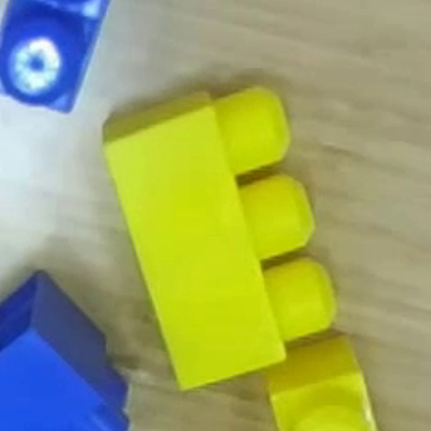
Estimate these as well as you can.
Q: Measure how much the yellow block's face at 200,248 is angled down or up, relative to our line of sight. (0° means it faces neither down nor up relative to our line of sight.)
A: Down by 17 deg
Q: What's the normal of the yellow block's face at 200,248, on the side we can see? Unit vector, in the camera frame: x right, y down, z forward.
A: x=0.07, y=0.27, z=-0.96
